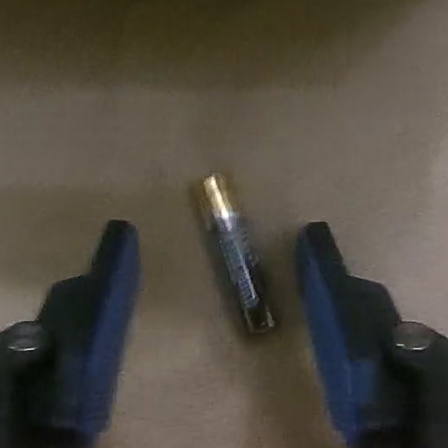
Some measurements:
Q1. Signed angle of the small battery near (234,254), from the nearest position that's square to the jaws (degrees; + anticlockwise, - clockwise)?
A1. 23

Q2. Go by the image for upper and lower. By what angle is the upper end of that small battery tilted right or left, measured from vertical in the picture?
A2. Left by 20 deg.

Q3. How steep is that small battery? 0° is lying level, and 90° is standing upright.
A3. 2 deg.

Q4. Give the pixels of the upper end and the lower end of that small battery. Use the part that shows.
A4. (206,176) and (264,332)

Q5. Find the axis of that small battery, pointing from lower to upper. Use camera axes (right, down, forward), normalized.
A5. (-0.34, -0.94, 0.04)

